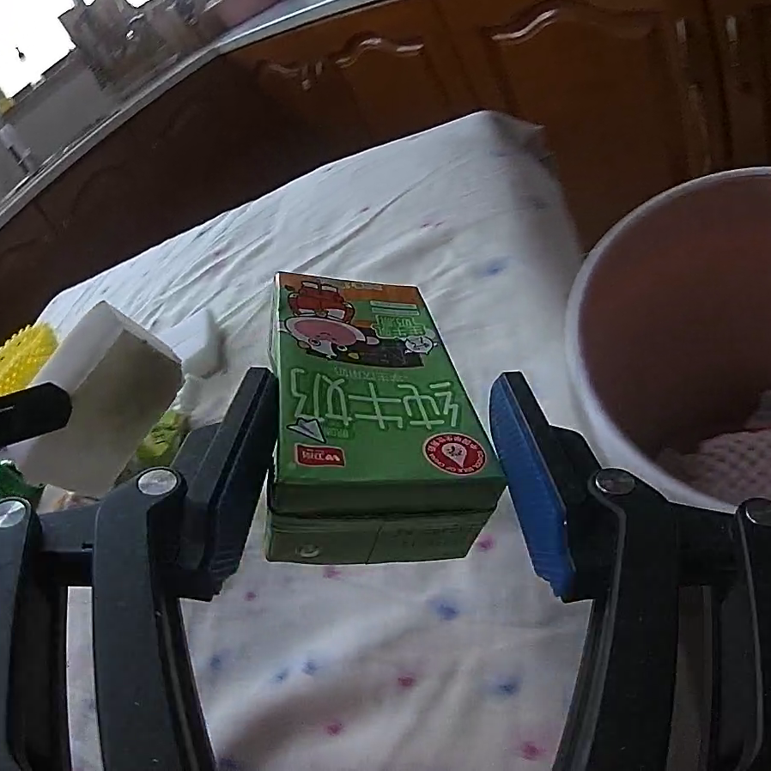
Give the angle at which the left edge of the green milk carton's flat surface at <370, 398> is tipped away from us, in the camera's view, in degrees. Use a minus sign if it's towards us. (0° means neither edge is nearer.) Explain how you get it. Normal (right, down, forward): x=0.15, y=-0.74, z=-0.65
Result: -11
